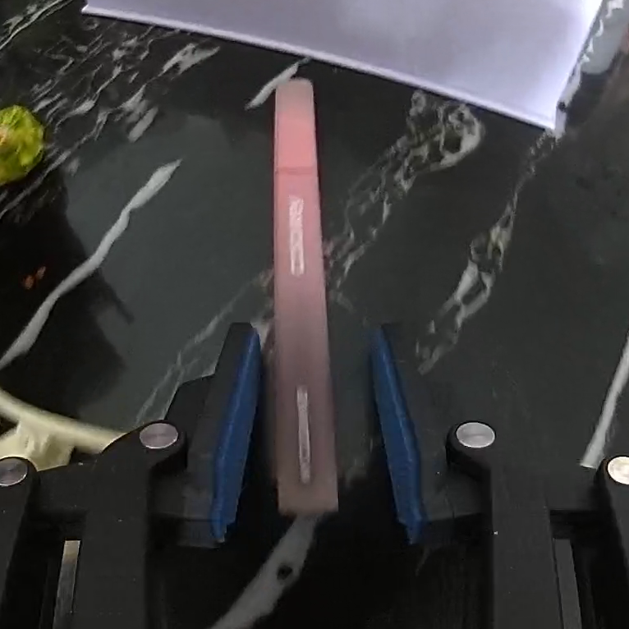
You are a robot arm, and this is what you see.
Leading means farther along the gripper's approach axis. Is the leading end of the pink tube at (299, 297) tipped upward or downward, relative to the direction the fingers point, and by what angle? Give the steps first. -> Ends: upper (295, 78); lower (306, 515)
Axis, lower to upper (right, down, forward): [-0.04, -0.92, 0.40]
Fingers: [0.00, -0.46, 0.89]
Result: 39° upward.
